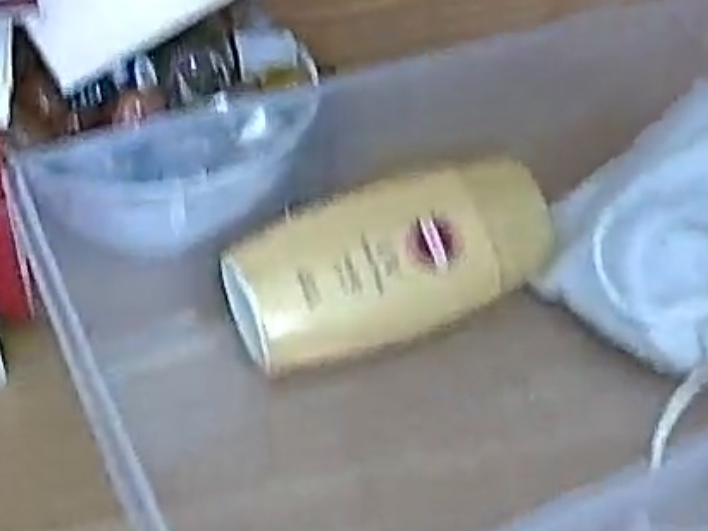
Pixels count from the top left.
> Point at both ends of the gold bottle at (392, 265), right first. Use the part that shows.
(550, 208) and (233, 322)
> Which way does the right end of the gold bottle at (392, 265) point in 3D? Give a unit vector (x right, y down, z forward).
[0.89, -0.31, 0.33]
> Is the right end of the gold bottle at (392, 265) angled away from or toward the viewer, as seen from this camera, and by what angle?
away by 22 deg
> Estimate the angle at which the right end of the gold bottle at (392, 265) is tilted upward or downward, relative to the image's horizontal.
up by 20 deg
